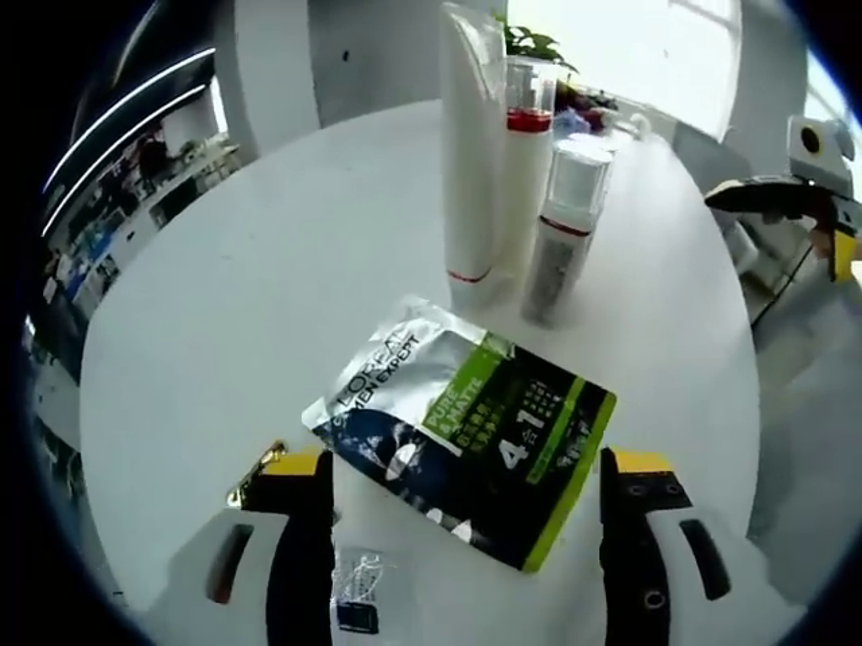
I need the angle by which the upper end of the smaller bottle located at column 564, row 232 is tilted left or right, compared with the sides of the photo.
Right by 16 deg
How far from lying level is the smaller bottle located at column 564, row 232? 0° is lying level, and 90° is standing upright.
85 deg
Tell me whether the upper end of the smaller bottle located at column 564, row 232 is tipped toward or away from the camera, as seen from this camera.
Toward the camera
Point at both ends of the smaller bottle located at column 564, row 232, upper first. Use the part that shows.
column 587, row 142 and column 535, row 322
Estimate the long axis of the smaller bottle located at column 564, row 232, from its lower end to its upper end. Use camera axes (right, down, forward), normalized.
[-0.02, -0.68, -0.74]
